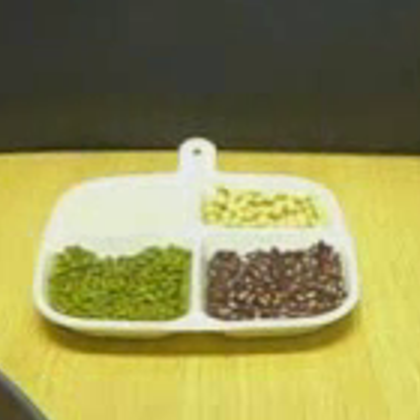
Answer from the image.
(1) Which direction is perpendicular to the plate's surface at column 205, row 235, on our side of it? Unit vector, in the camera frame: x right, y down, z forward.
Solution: (-0.02, -0.86, -0.51)
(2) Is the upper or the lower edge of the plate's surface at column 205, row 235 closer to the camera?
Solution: The lower edge.
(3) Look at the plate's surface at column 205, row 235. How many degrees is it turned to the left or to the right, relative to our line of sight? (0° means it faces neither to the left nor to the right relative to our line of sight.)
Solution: To the left by 2 degrees.
